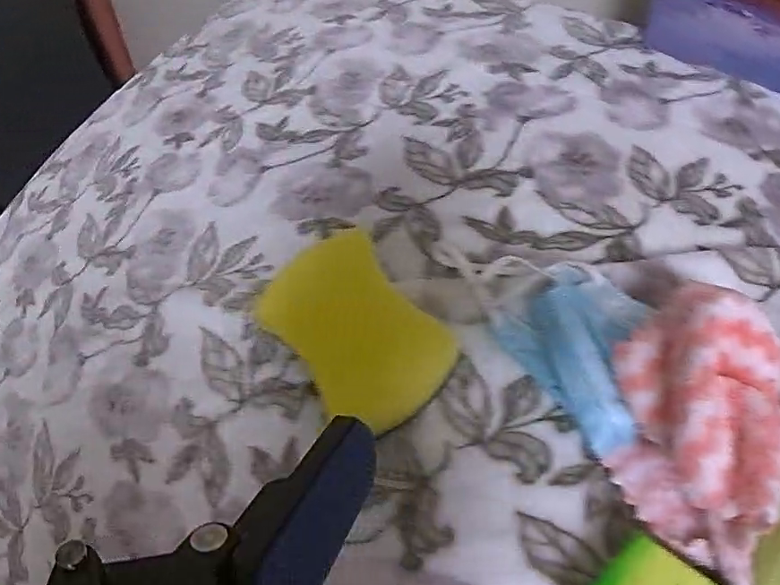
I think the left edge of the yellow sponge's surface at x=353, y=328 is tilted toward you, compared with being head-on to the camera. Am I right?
no

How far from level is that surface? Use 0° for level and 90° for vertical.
9 degrees

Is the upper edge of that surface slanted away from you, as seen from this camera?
yes

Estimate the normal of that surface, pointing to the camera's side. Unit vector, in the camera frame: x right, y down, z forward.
x=-0.20, y=-0.41, z=-0.89

